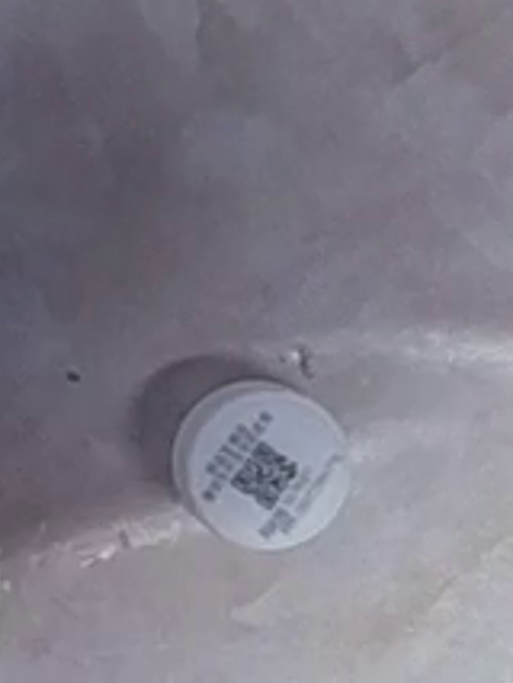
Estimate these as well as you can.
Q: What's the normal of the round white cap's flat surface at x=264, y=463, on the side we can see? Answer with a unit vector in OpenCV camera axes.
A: [0.20, 0.05, -0.98]
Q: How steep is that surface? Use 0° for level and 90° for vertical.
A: 3°
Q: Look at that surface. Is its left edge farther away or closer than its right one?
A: closer
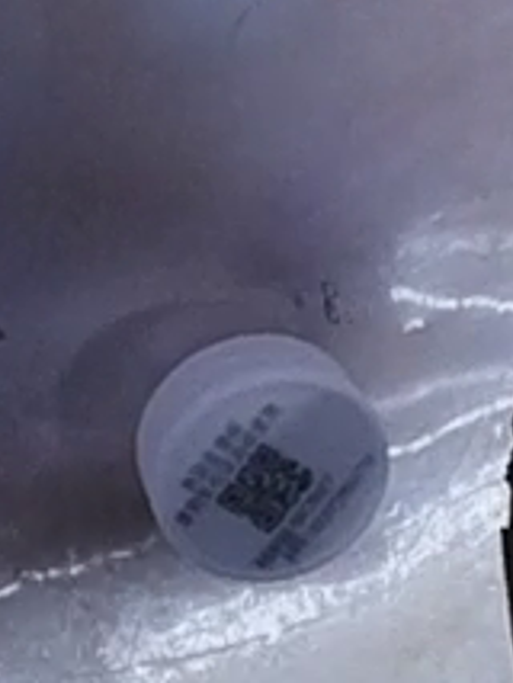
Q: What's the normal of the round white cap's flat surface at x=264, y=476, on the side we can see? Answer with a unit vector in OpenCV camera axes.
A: [0.20, 0.30, -0.93]
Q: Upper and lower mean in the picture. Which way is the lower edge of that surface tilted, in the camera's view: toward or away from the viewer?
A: away from the viewer
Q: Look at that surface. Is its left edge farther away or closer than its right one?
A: closer
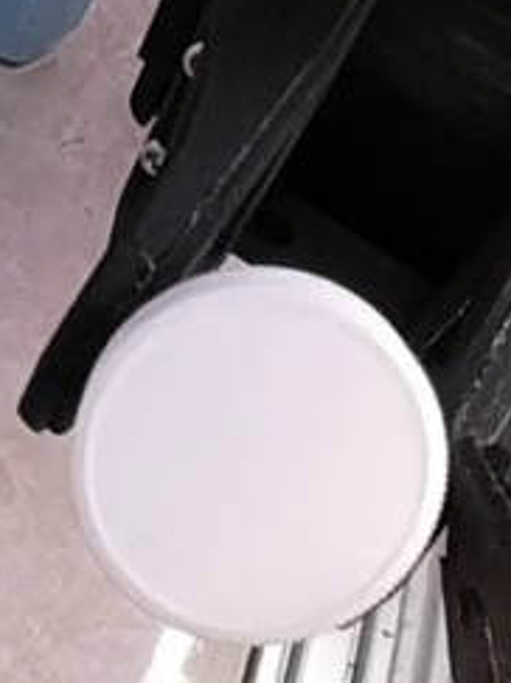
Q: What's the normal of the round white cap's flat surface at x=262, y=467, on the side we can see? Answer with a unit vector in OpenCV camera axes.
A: [0.00, 0.05, -1.00]
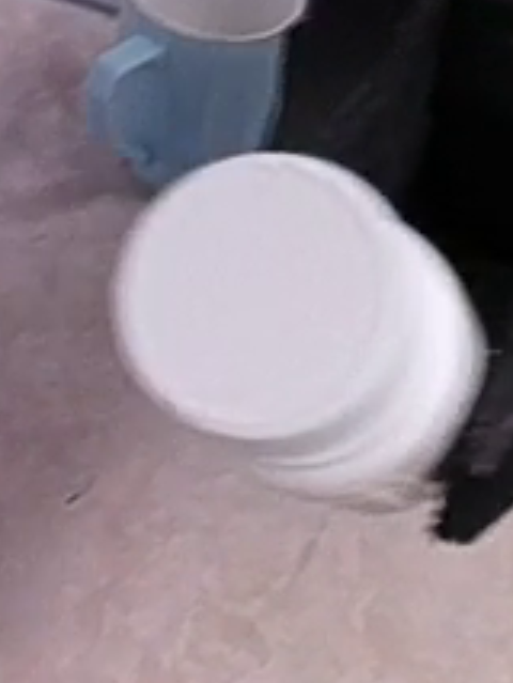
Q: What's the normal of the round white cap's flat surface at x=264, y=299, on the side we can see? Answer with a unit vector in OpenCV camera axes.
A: [-0.25, -0.16, -0.95]
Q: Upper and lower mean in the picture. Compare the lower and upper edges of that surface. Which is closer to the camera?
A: the lower edge
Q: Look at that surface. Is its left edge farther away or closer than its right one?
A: farther away
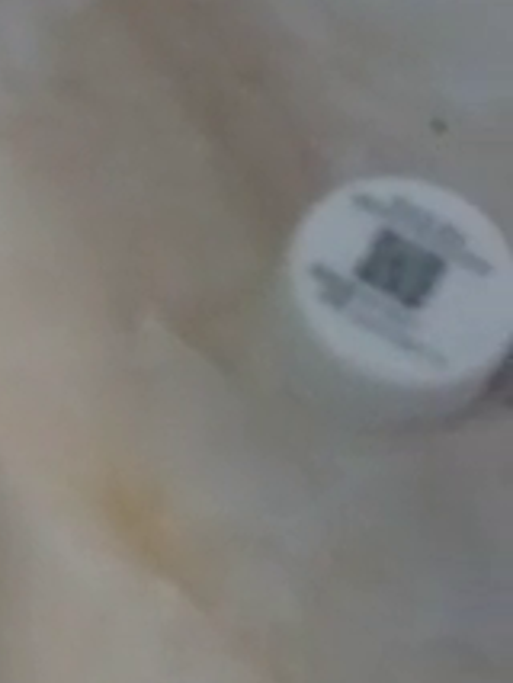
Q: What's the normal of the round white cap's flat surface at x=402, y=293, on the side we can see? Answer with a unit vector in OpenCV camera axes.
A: [0.18, -0.49, -0.85]
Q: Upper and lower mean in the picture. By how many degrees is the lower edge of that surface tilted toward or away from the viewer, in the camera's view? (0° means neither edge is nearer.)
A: 32° toward the viewer
